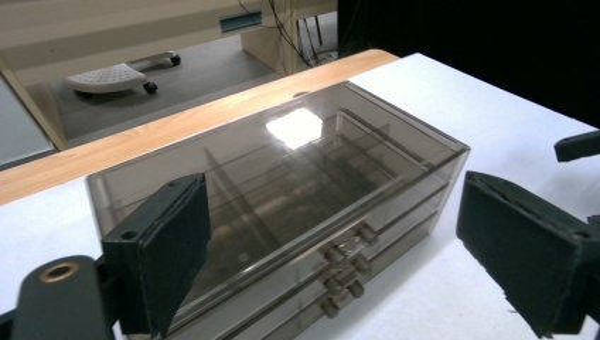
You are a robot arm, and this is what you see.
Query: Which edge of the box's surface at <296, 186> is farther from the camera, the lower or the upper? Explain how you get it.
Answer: Normal (right, down, forward): [0.02, -0.77, -0.64]
Result: upper
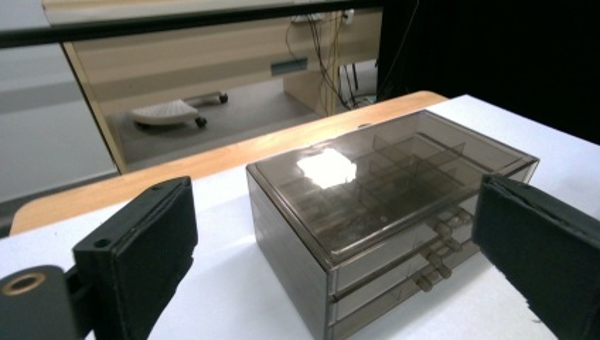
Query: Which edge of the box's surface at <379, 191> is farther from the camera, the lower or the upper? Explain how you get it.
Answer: Normal (right, down, forward): [0.02, -0.84, -0.54]
Result: upper
